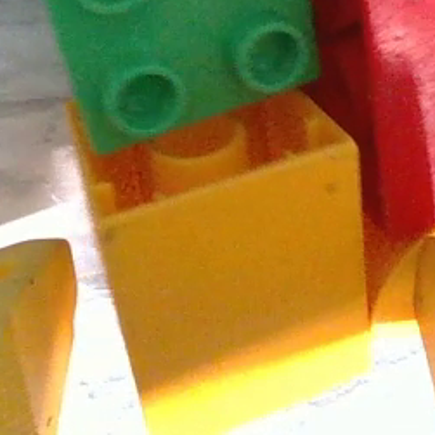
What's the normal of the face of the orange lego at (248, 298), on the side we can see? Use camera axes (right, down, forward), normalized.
[0.26, 0.55, -0.79]
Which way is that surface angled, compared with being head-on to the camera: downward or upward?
Downward
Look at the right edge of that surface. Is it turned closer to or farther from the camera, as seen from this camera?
Farther from the camera
